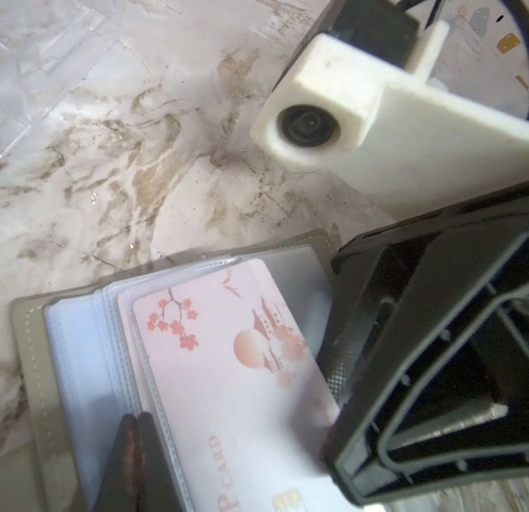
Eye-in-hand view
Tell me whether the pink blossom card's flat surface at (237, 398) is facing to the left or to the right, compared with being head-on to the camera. right
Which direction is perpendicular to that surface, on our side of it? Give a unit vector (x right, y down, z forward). [0.36, -0.36, -0.86]
